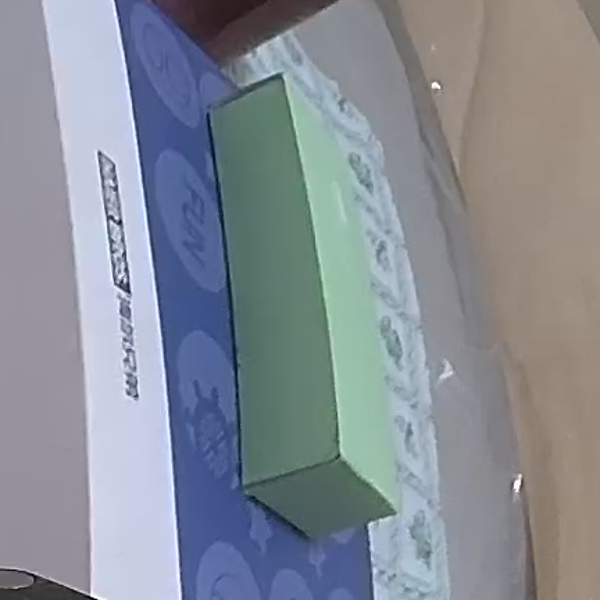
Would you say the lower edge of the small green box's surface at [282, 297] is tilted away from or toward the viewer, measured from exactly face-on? Toward the viewer.
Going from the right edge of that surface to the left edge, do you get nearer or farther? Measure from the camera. Farther.
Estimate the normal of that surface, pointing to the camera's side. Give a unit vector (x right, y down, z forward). [-0.40, -0.43, -0.81]
